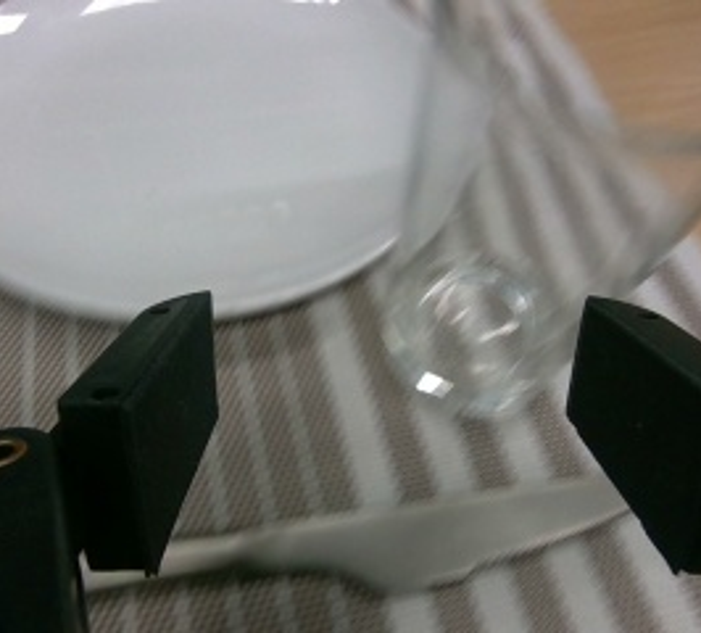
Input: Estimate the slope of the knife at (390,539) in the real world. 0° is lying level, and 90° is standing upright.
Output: 0°
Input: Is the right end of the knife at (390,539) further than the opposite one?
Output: yes
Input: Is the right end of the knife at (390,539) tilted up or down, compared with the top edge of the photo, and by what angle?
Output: up by 7°
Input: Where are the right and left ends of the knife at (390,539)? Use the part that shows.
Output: (627,511) and (159,564)
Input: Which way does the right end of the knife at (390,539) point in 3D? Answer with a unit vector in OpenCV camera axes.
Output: x=0.99, y=-0.07, z=0.13
